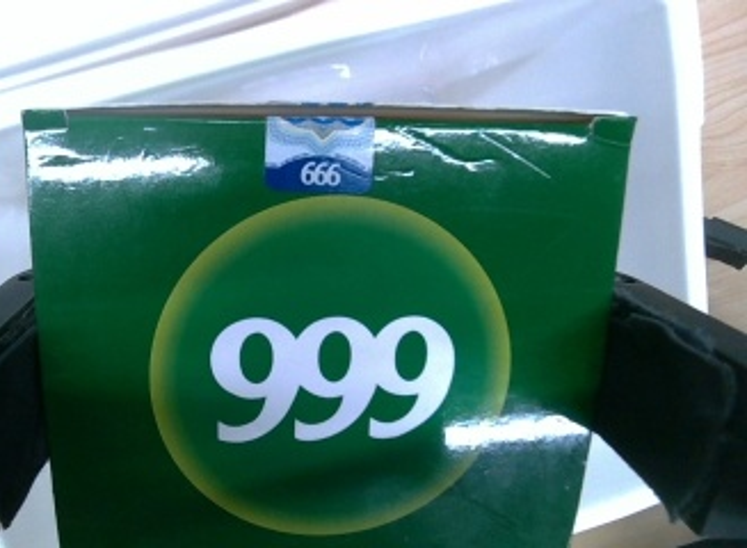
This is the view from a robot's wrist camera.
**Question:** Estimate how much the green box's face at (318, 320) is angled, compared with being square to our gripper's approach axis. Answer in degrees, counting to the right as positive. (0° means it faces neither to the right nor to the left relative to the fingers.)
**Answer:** 3

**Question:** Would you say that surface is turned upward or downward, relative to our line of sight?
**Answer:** down

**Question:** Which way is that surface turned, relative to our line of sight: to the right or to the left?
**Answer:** right

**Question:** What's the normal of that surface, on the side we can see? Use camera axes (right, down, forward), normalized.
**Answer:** (0.26, 0.19, -0.94)

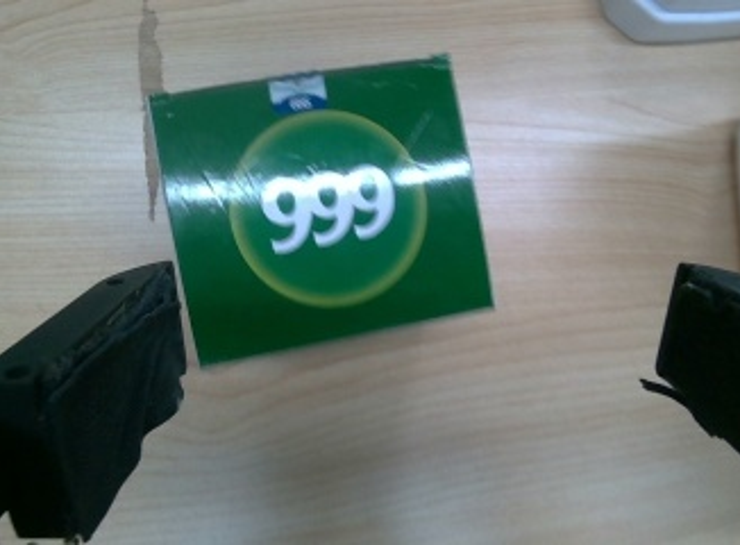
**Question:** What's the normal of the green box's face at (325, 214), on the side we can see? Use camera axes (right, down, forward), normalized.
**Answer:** (0.13, 0.01, -0.99)

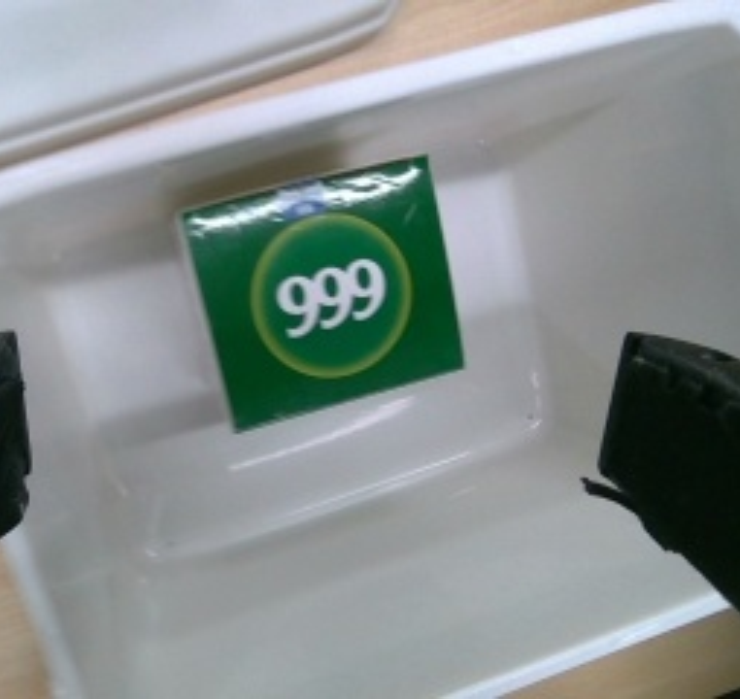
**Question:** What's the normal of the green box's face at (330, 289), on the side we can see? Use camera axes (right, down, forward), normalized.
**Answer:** (0.34, 0.15, -0.93)

